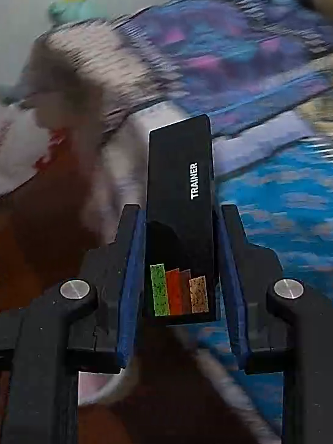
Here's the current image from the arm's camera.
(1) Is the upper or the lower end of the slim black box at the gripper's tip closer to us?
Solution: The lower end
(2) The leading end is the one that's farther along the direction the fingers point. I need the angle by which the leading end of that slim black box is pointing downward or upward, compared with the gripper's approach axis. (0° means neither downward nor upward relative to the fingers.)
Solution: Upward by 37°
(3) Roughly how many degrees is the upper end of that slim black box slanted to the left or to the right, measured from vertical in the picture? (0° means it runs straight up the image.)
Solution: 0°
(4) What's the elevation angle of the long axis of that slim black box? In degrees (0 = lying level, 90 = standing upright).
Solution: 10°
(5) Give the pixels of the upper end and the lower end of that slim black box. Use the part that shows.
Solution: (181, 115) and (182, 323)
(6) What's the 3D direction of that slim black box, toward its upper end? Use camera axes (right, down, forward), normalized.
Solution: x=0.01, y=-0.92, z=0.40
